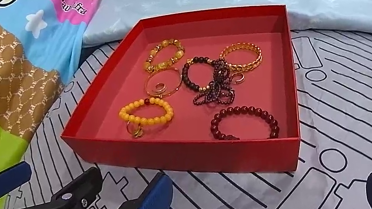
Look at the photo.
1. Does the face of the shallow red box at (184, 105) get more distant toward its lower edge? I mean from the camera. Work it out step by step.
Normal (right, down, forward): (-0.29, -0.68, -0.68)
Result: nope
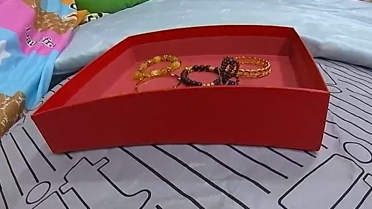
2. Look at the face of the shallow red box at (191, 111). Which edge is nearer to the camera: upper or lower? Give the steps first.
Normal (right, down, forward): (-0.21, 0.50, -0.84)
Result: the upper edge
